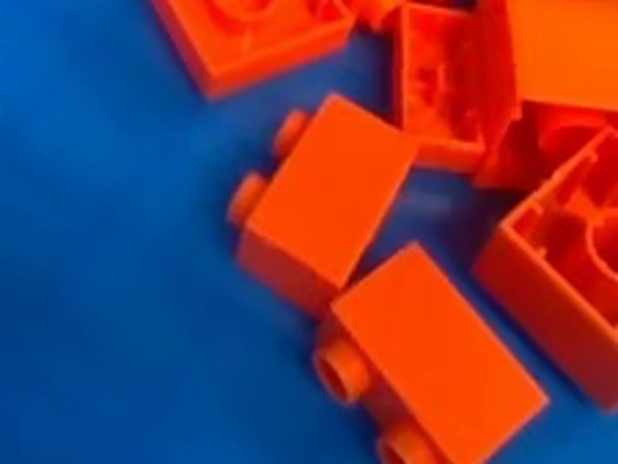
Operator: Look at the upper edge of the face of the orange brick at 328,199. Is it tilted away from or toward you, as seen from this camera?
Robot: away
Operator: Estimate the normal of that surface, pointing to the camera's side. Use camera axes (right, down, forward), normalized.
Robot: [0.15, -0.42, -0.90]
